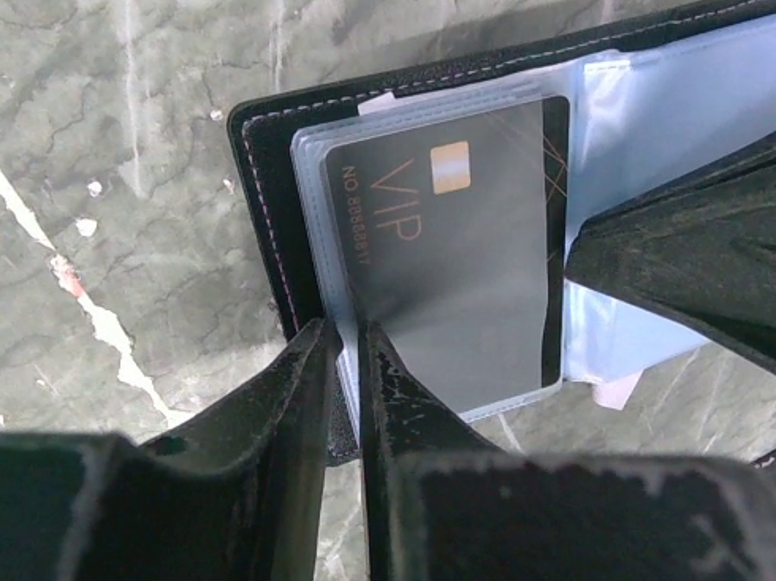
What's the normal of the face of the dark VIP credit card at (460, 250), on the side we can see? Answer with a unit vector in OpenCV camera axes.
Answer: [0.27, 0.51, -0.81]
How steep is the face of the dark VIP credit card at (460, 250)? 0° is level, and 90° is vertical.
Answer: 4 degrees
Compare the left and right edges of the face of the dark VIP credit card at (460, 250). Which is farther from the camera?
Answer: right
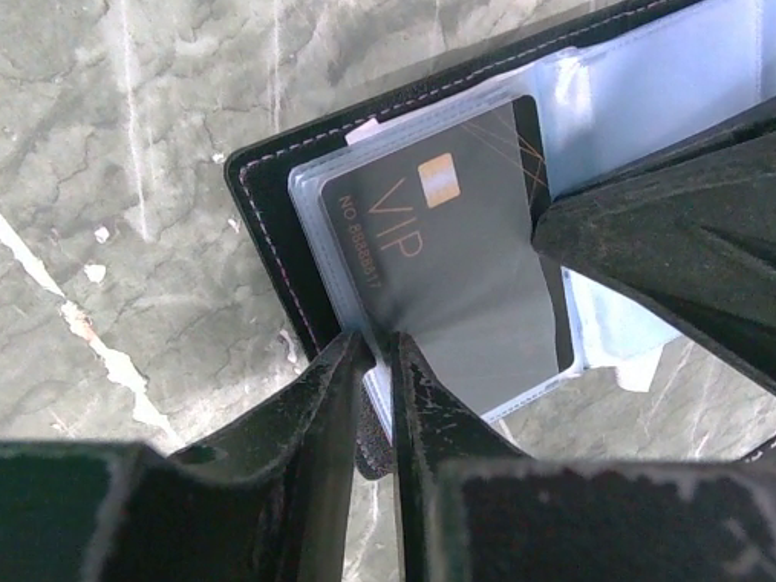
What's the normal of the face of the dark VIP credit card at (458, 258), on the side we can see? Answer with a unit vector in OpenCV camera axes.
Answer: [0.34, 0.41, -0.85]
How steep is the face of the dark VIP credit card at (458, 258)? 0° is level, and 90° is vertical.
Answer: 1 degree
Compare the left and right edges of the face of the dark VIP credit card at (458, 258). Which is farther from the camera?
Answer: right
